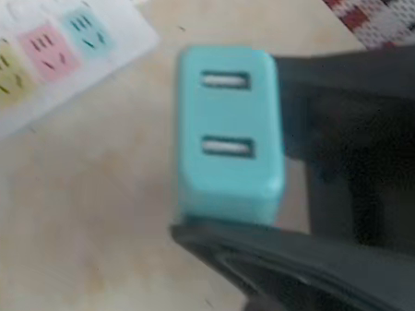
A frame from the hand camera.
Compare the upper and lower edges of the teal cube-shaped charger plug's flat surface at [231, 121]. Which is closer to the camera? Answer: the lower edge
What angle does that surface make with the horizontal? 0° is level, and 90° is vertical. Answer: 38°
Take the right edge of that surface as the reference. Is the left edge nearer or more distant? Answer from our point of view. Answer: nearer
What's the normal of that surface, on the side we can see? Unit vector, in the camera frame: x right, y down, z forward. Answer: [0.12, -0.32, -0.94]
